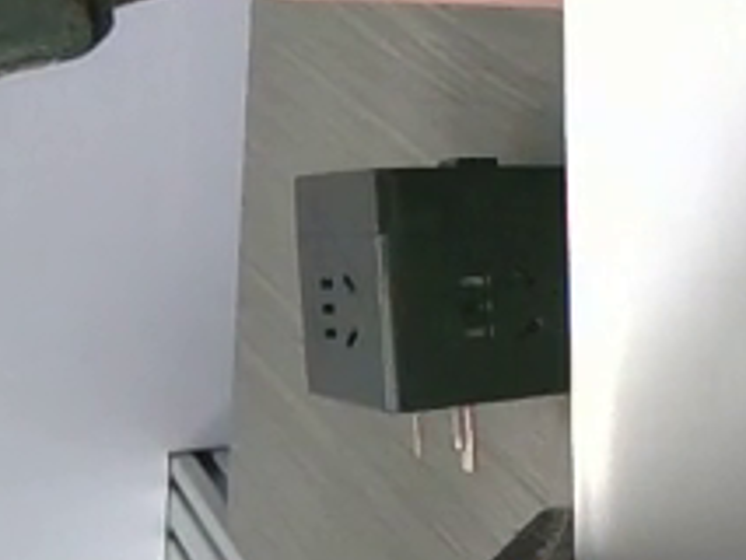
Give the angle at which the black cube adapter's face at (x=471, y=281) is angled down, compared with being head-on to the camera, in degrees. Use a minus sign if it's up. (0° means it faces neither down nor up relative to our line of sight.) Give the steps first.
Normal (right, down, forward): x=0.32, y=0.01, z=-0.95
Result: 1
